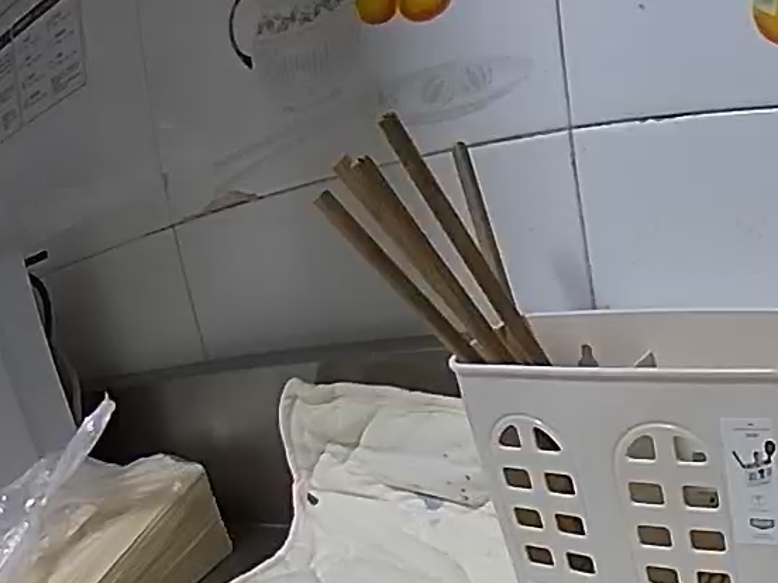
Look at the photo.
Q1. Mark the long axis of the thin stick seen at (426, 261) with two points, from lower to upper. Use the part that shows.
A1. (506, 366) and (348, 155)

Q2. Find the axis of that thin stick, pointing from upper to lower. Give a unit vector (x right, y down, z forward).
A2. x=0.61, y=0.74, z=0.28

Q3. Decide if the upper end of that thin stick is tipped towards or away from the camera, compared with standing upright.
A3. Towards.

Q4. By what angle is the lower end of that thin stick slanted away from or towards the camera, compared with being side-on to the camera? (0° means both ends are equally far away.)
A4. 17° away.

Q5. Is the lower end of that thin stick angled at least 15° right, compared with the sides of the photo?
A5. Yes.

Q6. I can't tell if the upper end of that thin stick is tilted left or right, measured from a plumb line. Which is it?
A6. Left.

